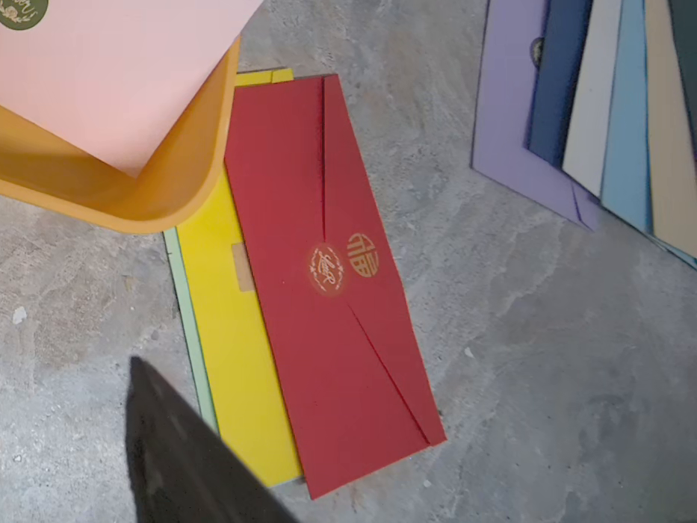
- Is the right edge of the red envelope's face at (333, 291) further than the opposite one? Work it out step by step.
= Normal (right, down, forward): [0.75, 0.02, -0.66]
Result: Yes
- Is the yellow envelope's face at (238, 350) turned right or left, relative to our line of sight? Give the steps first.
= Normal (right, down, forward): [0.75, 0.03, -0.66]
Result: Right
